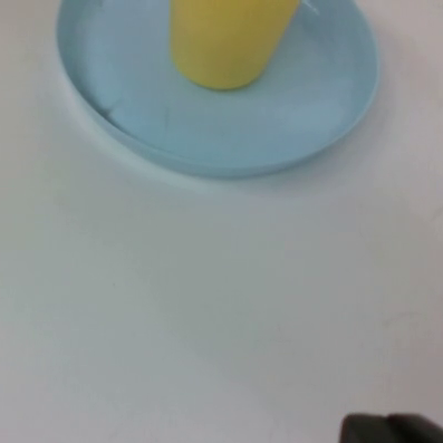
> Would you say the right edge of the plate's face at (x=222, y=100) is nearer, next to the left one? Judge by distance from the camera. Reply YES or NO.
NO
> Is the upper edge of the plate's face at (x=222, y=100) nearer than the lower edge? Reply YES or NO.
NO
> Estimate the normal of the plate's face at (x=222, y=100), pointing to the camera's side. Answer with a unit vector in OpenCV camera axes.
[0.18, -0.50, -0.85]
